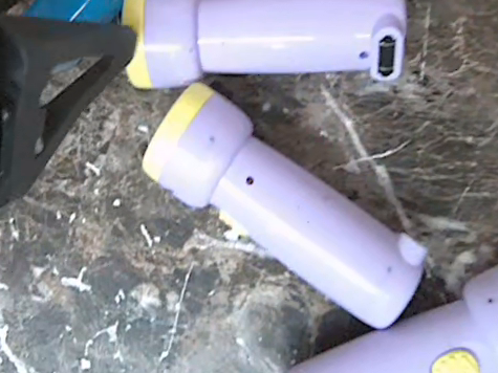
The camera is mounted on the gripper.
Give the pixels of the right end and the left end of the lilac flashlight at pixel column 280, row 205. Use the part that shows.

column 408, row 300 and column 164, row 119

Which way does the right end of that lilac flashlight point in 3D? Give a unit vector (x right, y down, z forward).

[0.82, 0.57, 0.01]

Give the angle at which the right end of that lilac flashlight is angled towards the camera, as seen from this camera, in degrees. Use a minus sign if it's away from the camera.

-4

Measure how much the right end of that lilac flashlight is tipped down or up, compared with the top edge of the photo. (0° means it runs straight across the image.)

37° down

